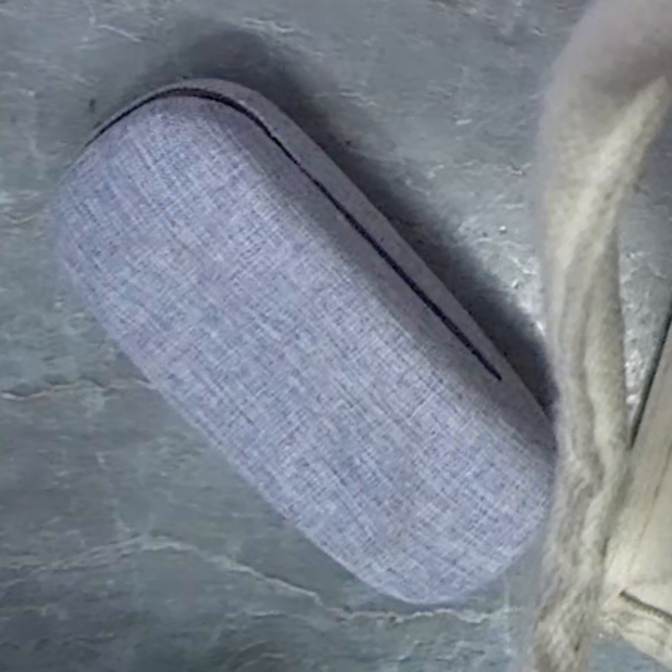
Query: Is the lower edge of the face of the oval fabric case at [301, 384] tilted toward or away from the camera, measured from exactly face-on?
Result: Away from the camera
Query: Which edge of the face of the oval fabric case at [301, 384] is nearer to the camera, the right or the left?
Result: The right edge
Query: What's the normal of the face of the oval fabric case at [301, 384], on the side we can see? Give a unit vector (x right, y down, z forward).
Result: (-0.33, 0.49, -0.81)
